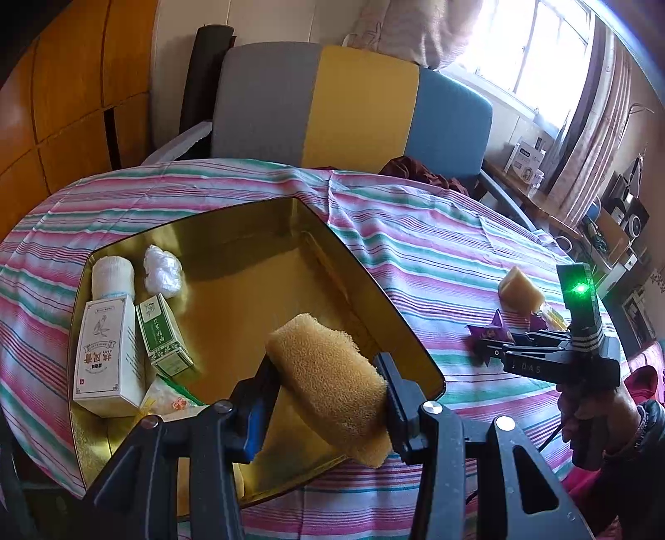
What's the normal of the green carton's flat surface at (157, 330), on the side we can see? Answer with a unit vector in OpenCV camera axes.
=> (0.14, -0.69, -0.71)
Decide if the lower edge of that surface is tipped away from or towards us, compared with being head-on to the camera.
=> towards
